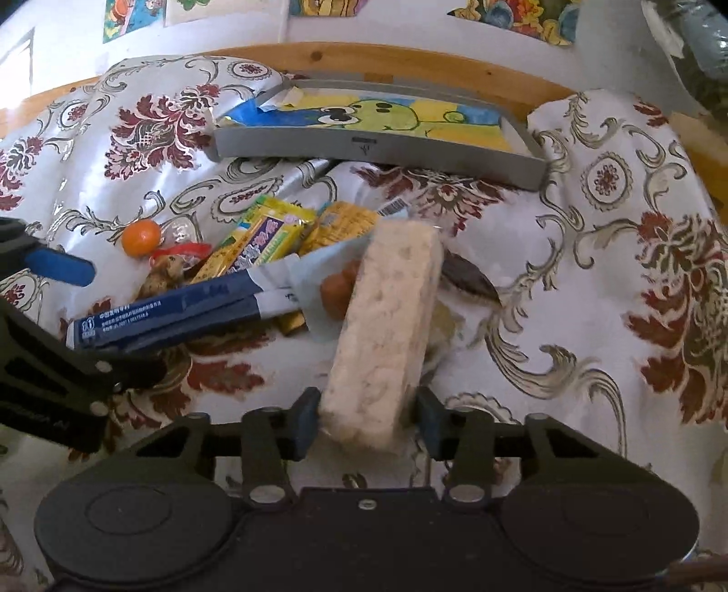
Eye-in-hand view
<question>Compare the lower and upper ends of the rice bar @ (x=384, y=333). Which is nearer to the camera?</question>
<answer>the lower end</answer>
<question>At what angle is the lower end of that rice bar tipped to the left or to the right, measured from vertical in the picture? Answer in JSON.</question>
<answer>{"direction": "left", "degrees": 16}</answer>
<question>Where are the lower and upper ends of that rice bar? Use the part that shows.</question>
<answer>(x=351, y=445) and (x=415, y=220)</answer>
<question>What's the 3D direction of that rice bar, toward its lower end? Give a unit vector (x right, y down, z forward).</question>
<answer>[-0.28, 0.83, -0.49]</answer>
